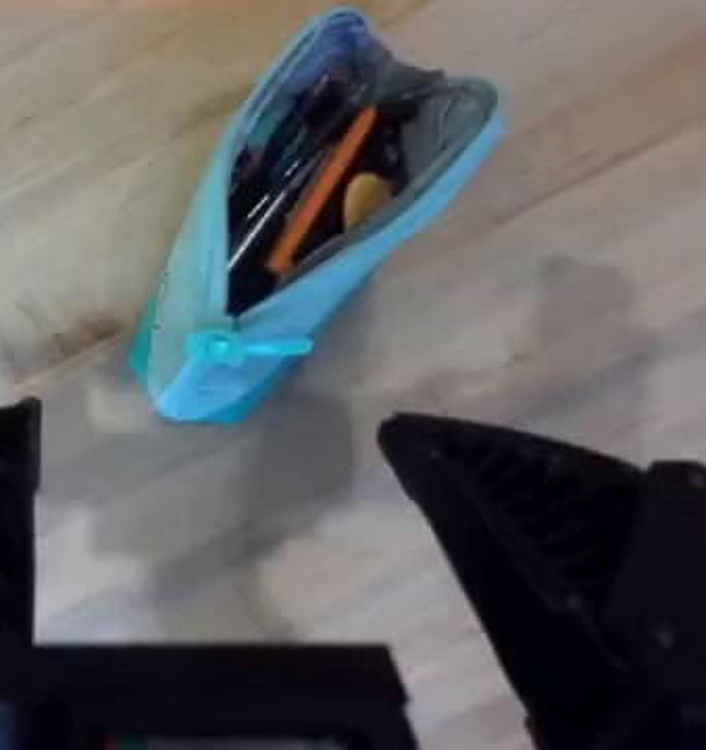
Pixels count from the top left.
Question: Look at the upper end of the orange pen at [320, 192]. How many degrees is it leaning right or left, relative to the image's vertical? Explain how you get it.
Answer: Ends: upper [374, 107]; lower [270, 271]
Result: 33 degrees right

